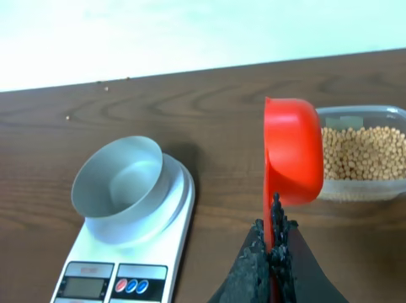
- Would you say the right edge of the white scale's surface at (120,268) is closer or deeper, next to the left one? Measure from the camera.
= Closer
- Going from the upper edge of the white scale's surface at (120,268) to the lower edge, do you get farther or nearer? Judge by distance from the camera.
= Nearer
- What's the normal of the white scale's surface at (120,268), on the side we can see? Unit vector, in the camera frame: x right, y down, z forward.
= x=-0.36, y=-0.50, z=-0.79
